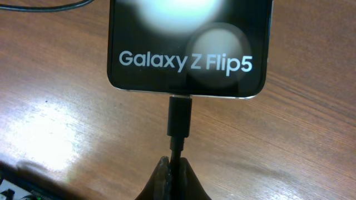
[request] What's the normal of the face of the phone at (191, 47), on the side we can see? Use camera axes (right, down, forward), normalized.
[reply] [-0.10, 0.07, -0.99]
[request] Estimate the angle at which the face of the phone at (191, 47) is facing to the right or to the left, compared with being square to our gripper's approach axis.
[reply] Left by 6 deg.
